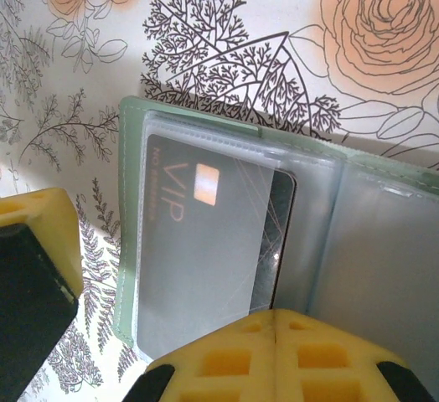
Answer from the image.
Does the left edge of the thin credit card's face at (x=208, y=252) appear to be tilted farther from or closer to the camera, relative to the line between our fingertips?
Farther from the camera
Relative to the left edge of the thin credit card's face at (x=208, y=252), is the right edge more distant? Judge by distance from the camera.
No
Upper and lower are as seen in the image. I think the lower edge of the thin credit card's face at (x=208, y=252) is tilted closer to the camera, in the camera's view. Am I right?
No
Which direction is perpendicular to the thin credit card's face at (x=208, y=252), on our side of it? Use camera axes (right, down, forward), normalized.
x=-0.66, y=0.16, z=-0.73
